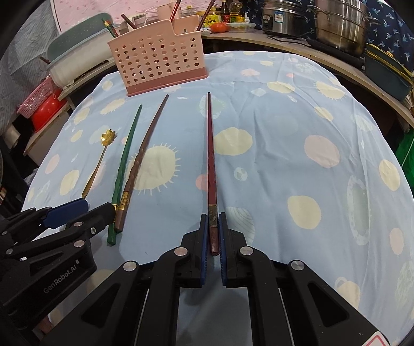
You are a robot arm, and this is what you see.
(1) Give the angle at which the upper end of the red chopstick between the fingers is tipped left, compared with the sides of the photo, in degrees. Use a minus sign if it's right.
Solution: 2
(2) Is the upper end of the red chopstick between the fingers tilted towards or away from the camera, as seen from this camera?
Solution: away from the camera
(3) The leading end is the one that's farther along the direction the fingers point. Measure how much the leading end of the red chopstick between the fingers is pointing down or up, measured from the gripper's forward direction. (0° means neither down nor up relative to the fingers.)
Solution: 38 degrees up
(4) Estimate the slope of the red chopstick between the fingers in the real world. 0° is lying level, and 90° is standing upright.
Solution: 3 degrees
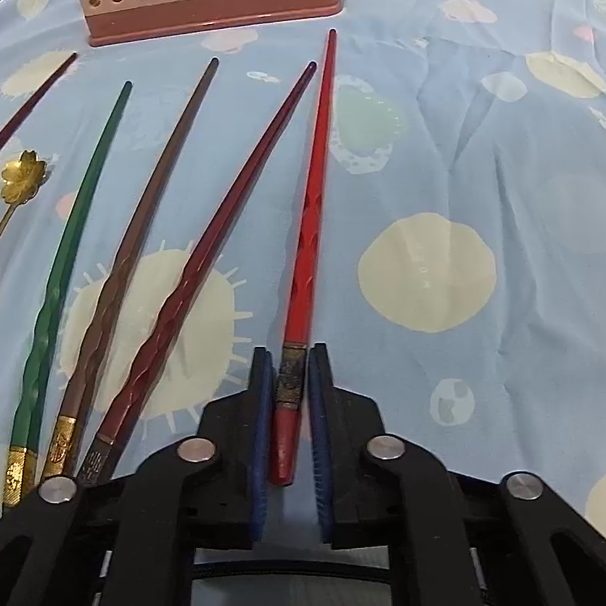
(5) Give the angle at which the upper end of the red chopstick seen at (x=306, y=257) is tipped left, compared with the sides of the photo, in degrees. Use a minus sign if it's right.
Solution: -7
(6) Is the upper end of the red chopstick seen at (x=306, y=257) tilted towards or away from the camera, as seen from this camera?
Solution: away from the camera
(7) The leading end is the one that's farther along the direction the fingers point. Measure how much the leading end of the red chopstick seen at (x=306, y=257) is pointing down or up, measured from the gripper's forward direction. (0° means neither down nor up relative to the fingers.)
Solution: 38 degrees up
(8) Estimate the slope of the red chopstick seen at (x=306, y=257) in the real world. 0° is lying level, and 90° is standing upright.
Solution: 0 degrees
